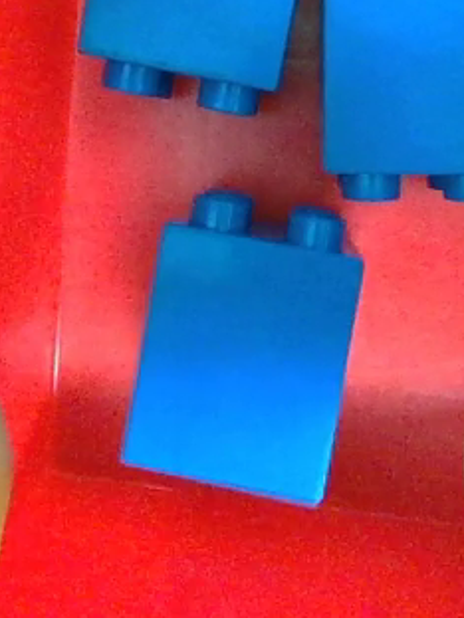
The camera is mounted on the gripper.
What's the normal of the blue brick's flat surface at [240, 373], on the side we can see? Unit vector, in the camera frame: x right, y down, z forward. [-0.11, 0.19, -0.98]
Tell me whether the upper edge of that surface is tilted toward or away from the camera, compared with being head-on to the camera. toward
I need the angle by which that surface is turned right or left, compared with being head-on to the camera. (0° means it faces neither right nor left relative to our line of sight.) left by 6°
